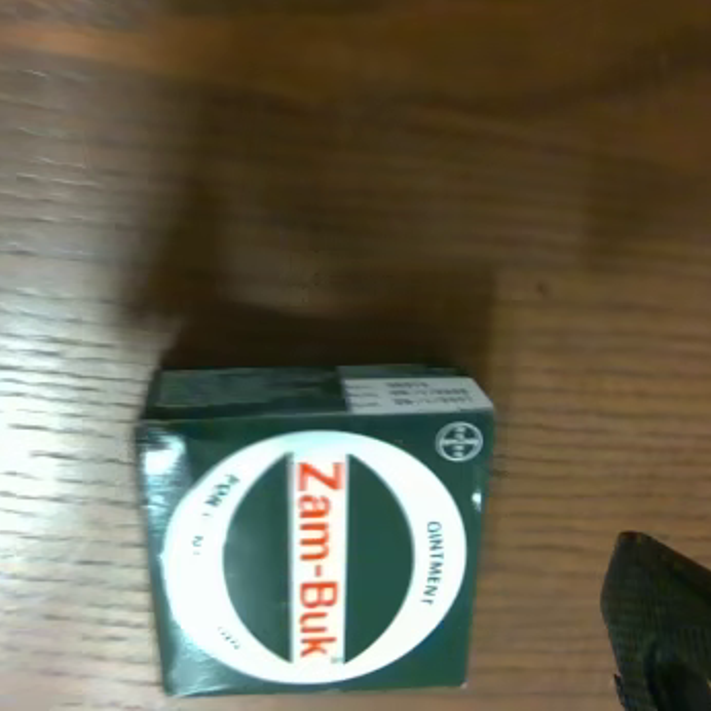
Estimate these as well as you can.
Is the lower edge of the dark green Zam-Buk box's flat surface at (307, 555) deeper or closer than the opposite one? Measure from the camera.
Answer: Deeper
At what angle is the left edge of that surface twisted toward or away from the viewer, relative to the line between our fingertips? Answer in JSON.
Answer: {"direction": "toward", "degrees": 3}
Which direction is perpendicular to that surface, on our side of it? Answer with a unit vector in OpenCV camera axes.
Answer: [0.16, 0.32, -0.93]
